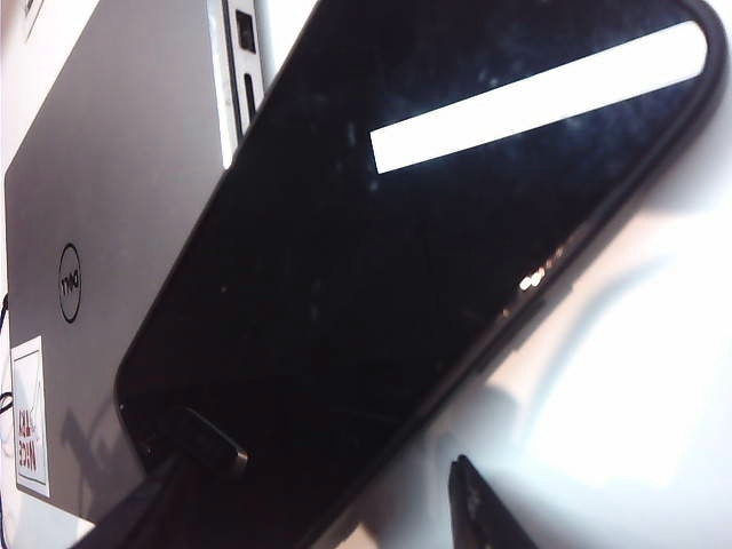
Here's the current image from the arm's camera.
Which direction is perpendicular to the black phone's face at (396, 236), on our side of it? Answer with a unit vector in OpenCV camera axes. [-0.62, -0.03, -0.78]
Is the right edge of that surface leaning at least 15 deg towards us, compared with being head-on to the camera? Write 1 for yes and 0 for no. 1
